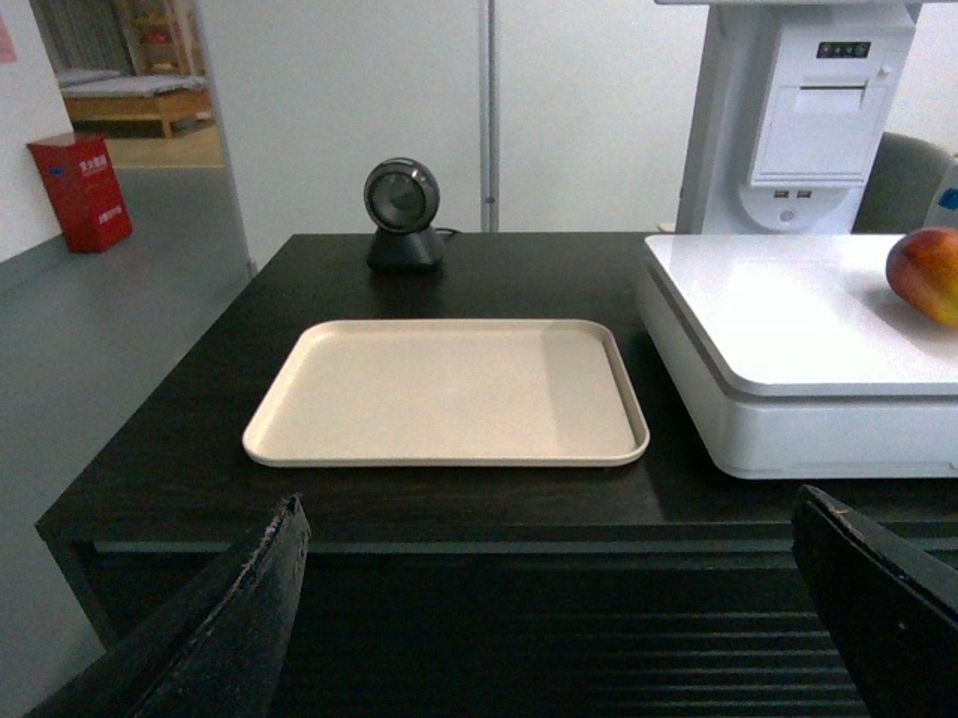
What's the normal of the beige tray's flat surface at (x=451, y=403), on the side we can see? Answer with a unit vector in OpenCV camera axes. [-0.03, -0.87, -0.50]
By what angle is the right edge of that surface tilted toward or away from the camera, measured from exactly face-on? Toward the camera by 5°
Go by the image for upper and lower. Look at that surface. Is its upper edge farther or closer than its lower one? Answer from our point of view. Farther
